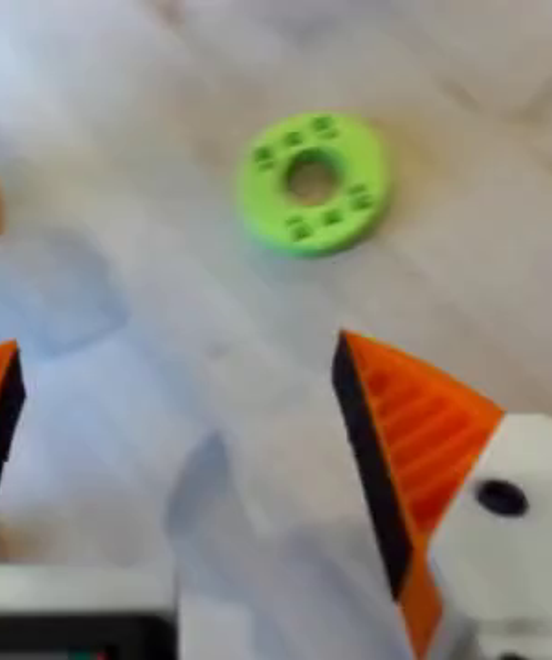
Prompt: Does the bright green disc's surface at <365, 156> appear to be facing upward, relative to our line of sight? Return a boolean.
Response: True

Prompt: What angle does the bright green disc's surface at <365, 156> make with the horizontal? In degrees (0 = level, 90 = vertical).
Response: 1°

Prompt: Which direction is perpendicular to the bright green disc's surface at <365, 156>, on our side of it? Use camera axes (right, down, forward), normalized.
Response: [-0.10, -0.19, -0.98]

